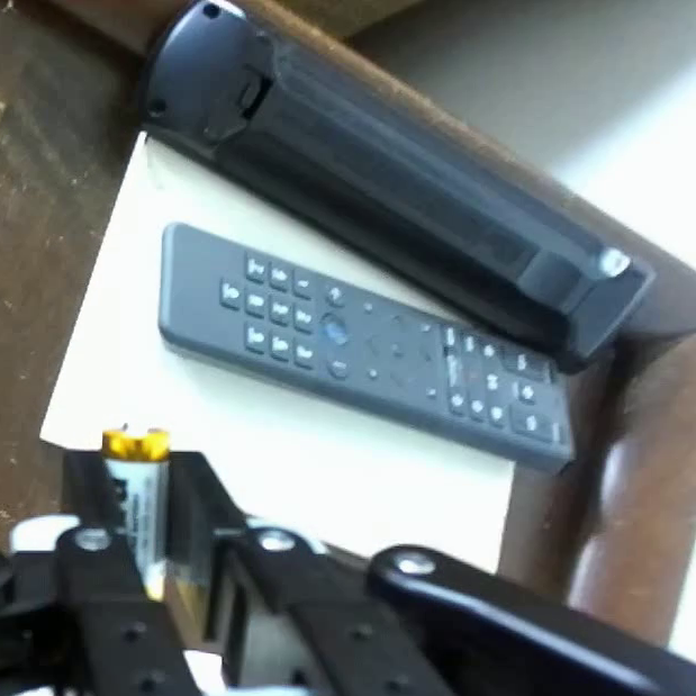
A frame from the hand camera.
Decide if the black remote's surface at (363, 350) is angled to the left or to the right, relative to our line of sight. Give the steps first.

Normal (right, down, forward): [0.67, -0.36, -0.65]
Result: to the right

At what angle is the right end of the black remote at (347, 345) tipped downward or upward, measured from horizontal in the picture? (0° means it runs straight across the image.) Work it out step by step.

Ends: right (587, 431); left (147, 274)
Result: downward by 20°

